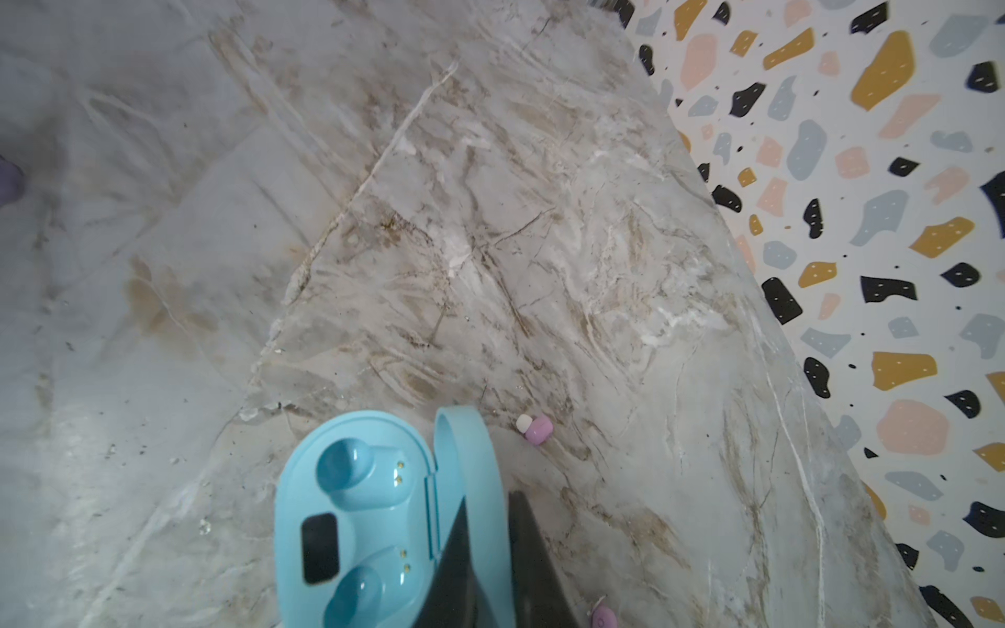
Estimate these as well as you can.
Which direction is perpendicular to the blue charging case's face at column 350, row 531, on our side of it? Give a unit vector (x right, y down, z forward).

(0.46, -0.11, -0.88)

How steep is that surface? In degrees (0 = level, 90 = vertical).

14°.

